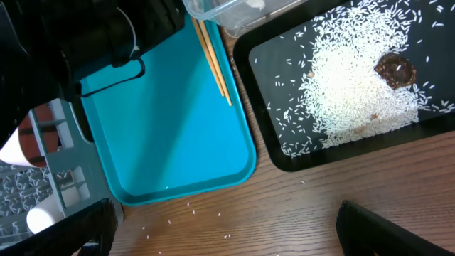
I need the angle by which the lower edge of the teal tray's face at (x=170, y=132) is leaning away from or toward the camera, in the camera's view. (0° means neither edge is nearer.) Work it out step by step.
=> Normal (right, down, forward): [-0.34, 0.13, -0.93]
Result: 10 degrees away
